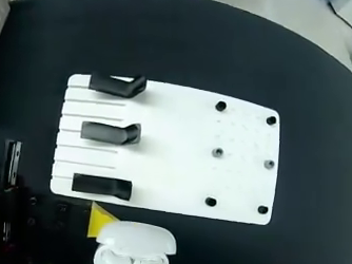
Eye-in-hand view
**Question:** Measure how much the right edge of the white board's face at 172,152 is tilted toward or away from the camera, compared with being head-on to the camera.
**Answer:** 9 degrees away from the camera

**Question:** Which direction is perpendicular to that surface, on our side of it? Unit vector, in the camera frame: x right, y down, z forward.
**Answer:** [0.17, -0.20, -0.97]

